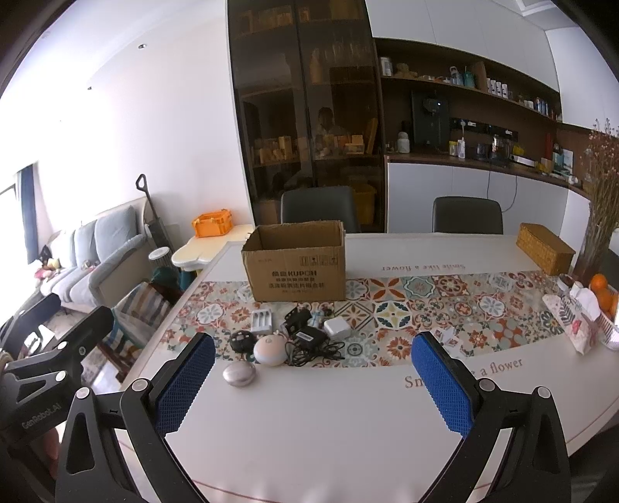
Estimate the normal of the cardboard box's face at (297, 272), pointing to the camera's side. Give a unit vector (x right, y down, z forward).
[-0.09, 0.50, -0.86]
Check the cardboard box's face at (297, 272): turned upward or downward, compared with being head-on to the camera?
downward
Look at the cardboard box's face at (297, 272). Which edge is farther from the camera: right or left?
the left edge
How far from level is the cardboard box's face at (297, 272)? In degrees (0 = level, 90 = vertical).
88 degrees
